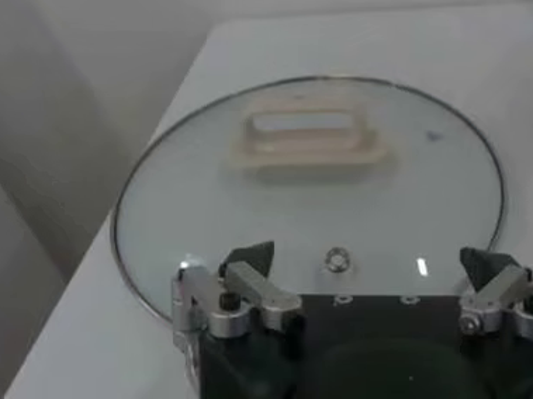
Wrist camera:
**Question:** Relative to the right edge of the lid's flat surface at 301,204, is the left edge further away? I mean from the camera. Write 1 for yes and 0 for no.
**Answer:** 1

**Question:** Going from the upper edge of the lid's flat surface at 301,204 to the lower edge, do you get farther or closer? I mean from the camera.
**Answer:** closer

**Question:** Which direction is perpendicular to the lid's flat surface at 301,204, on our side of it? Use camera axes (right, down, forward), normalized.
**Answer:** x=-0.18, y=-0.72, z=-0.67

